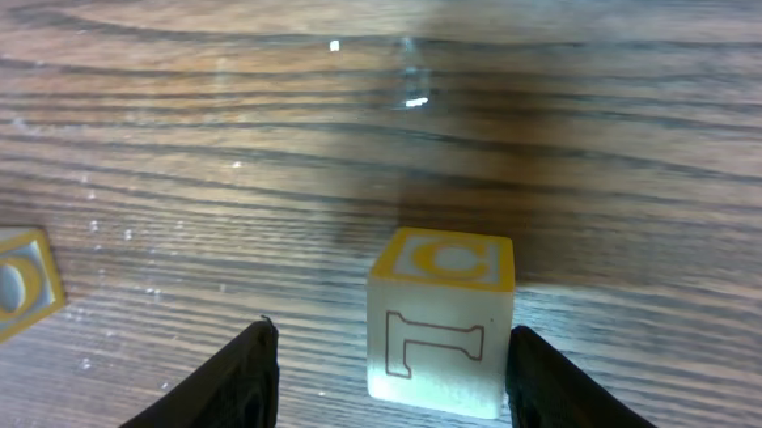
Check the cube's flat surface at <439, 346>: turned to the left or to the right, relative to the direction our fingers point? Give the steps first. Normal (right, down, forward): [-0.25, 0.24, -0.94]
Fingers: [0.05, -0.47, 0.88]
Result: left
